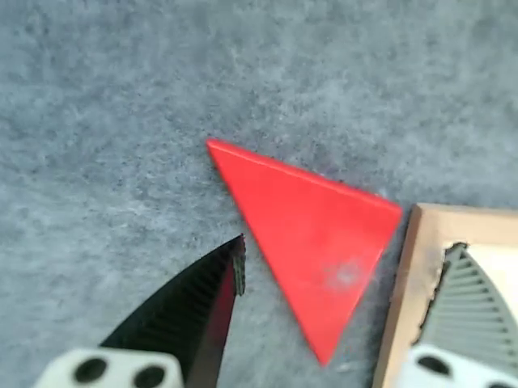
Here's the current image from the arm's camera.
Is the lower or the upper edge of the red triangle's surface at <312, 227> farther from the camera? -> The lower edge
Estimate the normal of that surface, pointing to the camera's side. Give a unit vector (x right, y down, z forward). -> (0.00, 0.28, -0.96)
